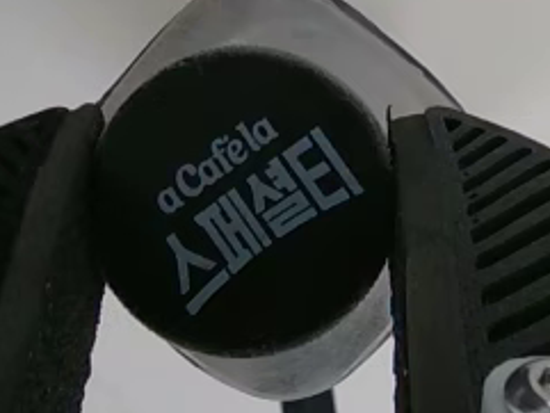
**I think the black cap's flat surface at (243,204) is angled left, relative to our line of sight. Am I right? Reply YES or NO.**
YES

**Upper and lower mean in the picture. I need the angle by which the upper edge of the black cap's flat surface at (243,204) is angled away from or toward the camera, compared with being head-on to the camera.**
9° toward the camera

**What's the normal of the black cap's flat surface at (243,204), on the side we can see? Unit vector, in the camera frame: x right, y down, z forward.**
[-0.12, 0.15, -0.98]

